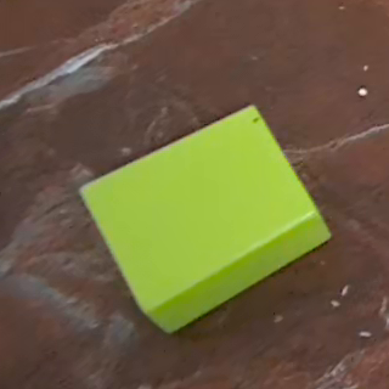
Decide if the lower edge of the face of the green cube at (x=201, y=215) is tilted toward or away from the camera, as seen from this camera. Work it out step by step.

Normal (right, down, forward): (-0.29, -0.39, -0.87)
Result: toward

